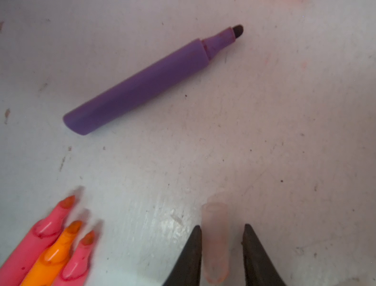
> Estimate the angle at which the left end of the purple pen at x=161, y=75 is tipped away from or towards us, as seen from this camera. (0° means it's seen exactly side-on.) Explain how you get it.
Ends: left x=69, y=128; right x=243, y=28
Axis, right to left (right, down, forward): [-0.86, 0.46, 0.20]
Result: 11 degrees away.
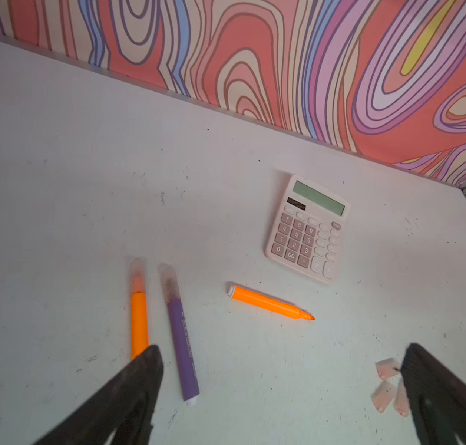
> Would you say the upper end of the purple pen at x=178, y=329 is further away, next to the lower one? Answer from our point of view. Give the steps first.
Ends: upper x=165, y=263; lower x=193, y=403
Axis, lower to upper (right, down, forward): [-0.30, -0.82, 0.49]
Result: Yes.
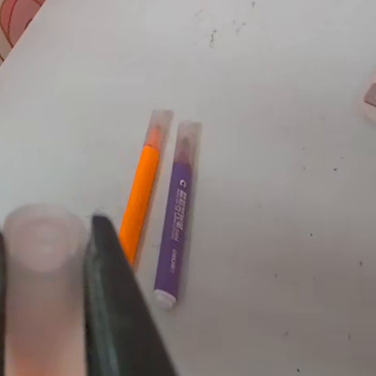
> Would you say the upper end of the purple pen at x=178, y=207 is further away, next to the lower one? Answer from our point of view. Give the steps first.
Ends: upper x=189, y=122; lower x=165, y=302
Axis, lower to upper (right, down, forward): [0.16, -0.83, 0.53]
Result: Yes.
